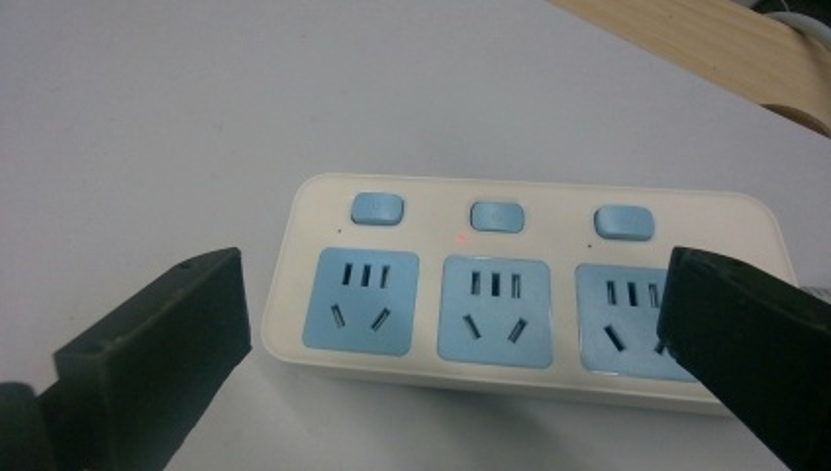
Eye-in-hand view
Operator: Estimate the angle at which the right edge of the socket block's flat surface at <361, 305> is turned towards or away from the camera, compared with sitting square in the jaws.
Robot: towards by 5 deg
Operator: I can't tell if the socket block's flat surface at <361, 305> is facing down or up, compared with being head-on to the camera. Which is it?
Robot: up
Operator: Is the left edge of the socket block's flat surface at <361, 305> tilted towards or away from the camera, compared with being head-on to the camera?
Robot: away
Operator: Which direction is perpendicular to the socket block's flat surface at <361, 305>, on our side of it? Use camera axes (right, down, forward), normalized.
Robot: (-0.08, -0.45, -0.89)
